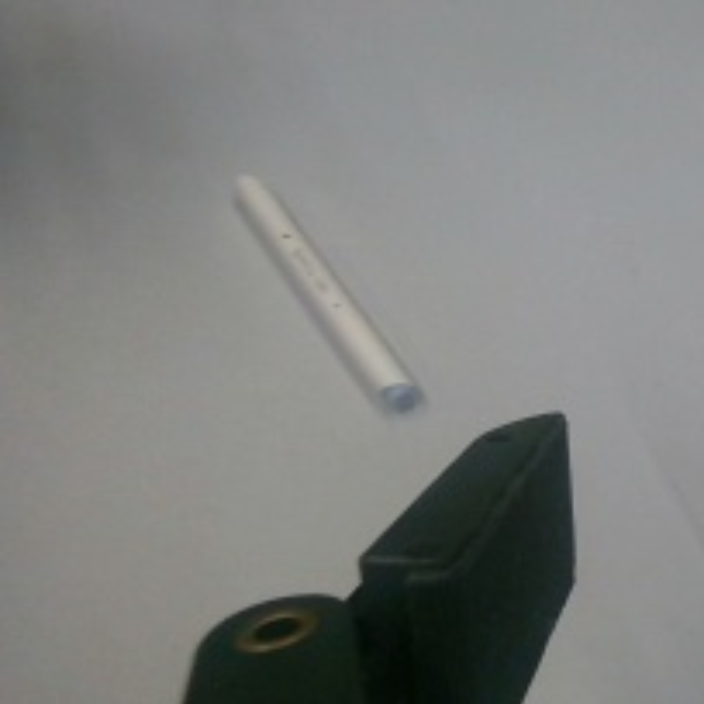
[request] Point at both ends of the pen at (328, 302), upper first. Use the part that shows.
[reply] (240, 177) and (405, 412)
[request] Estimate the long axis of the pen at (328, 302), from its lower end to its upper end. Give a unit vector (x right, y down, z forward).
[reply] x=-0.40, y=-0.65, z=0.65
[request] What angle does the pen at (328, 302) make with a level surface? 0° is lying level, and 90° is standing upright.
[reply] 1 degree.
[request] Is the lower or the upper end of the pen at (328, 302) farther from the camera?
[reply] The upper end.
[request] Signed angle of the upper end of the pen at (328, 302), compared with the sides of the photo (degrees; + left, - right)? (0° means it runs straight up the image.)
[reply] 35
